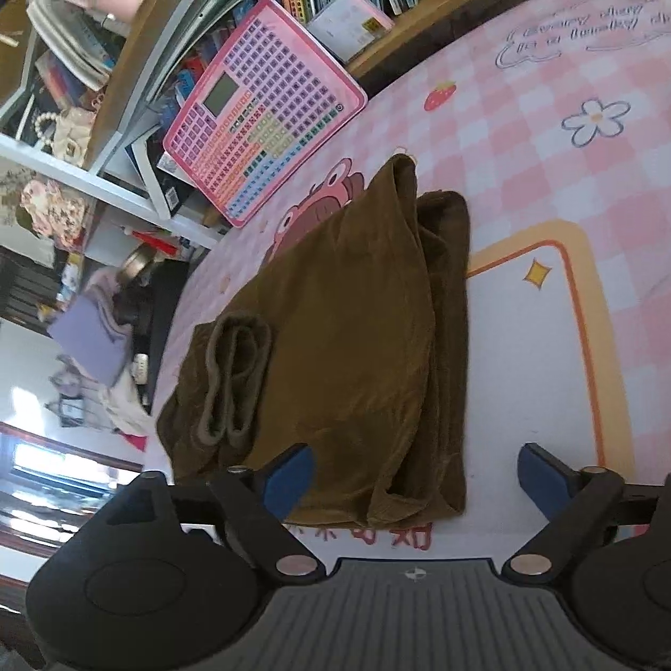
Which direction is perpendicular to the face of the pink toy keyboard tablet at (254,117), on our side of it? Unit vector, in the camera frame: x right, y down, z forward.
[-0.39, 0.64, -0.66]
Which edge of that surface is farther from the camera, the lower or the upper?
Lower.
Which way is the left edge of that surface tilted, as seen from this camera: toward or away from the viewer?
Away.
